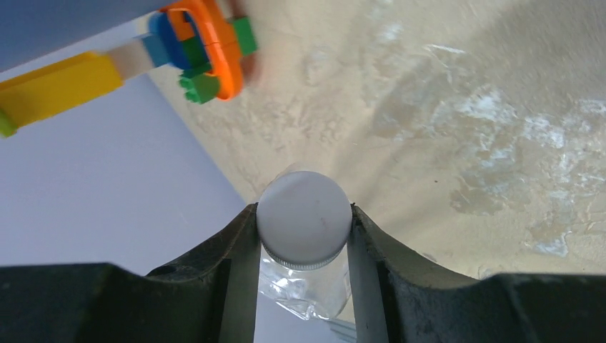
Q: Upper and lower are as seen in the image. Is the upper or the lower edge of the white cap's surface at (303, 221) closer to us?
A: The lower edge
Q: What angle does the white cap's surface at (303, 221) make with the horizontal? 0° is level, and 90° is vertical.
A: 76 deg
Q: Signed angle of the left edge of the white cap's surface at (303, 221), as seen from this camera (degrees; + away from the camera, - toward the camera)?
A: 1
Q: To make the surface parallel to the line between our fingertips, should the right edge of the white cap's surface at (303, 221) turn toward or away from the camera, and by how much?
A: Turn it away from the camera by 1 deg
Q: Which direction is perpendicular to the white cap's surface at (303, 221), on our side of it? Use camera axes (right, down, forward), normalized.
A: (-0.02, -0.35, -0.94)
